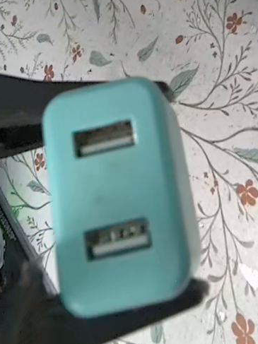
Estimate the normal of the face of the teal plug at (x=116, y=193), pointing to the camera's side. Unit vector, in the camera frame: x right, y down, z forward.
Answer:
[-0.17, -0.06, -0.98]
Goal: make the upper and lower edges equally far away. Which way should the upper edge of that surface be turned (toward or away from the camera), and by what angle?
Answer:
turn it 1° toward the camera
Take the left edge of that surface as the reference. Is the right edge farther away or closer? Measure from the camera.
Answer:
closer
